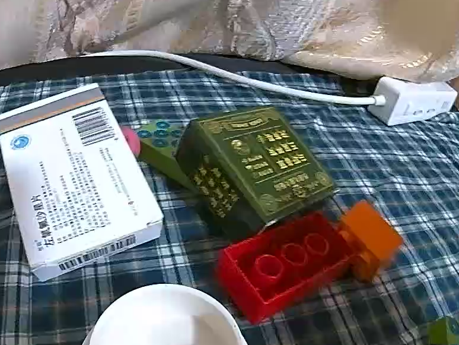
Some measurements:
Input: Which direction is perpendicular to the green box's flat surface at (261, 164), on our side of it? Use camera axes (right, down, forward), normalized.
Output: (0.41, -0.59, -0.70)
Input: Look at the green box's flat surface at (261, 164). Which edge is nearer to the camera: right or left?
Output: Left
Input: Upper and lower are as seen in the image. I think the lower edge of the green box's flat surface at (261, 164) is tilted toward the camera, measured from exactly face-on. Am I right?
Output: Yes
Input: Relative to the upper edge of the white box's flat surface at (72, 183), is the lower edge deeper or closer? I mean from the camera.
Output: Closer
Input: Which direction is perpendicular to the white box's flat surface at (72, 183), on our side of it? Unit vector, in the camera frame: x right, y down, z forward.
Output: (0.20, -0.60, -0.78)
